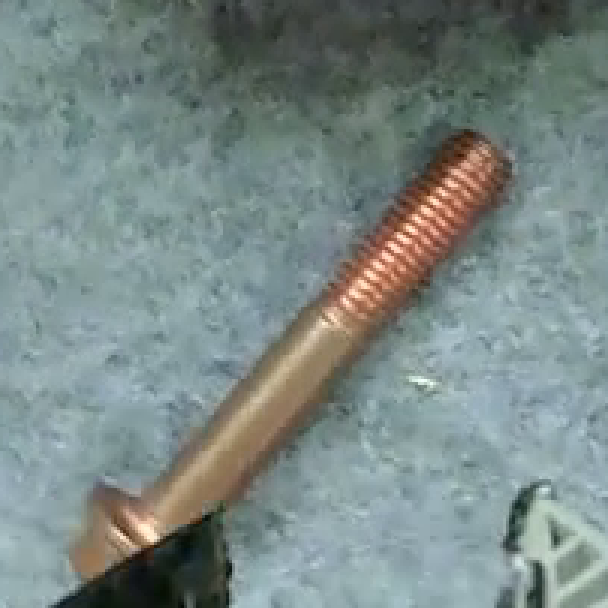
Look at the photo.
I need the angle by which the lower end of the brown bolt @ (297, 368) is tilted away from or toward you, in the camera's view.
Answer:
6 degrees away from me.
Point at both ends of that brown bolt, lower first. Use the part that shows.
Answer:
(95, 588) and (498, 149)
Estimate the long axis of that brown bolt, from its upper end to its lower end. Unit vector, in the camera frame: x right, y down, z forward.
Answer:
[-0.67, 0.74, 0.06]
